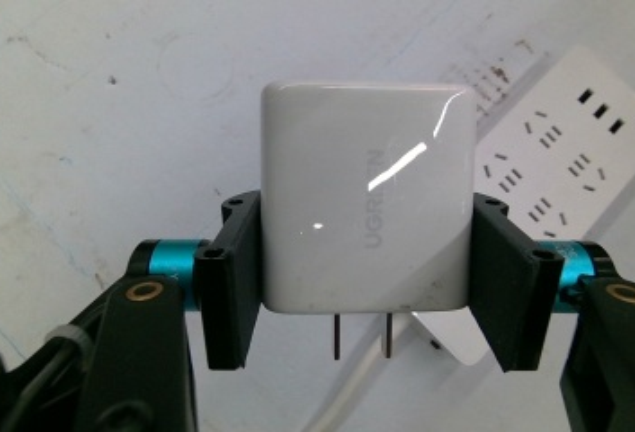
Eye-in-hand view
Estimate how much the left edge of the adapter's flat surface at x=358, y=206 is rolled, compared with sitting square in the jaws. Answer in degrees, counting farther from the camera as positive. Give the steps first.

Normal (right, down, forward): (0.03, 0.12, -0.99)
Line between the fingertips: (1.00, 0.00, -0.02)
Result: -3

